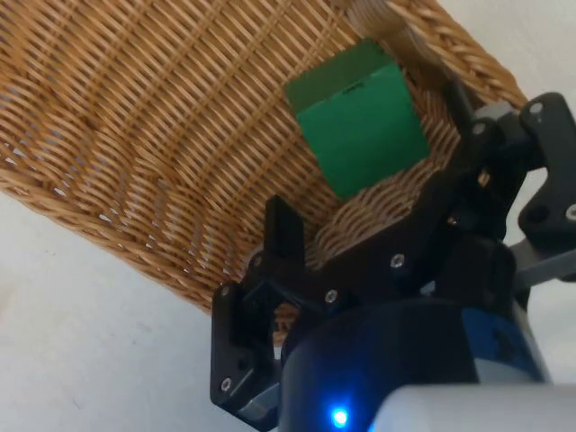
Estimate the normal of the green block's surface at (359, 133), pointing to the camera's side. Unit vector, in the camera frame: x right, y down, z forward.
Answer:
x=0.05, y=0.55, z=-0.83
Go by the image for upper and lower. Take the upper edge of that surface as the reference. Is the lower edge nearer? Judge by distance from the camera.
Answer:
No.
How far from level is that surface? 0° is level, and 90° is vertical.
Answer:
2 degrees.
